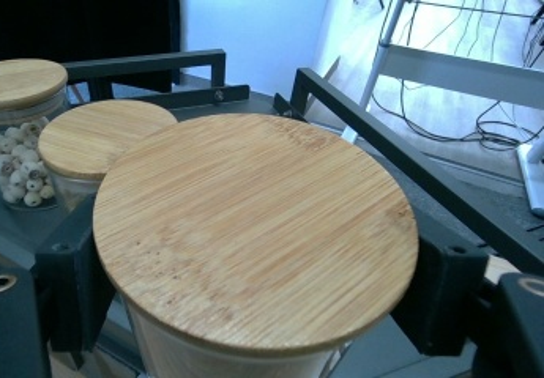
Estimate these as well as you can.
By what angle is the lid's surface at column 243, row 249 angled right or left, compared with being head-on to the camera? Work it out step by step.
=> Normal (right, down, forward): (0.14, -0.71, -0.69)
Result: right by 6°
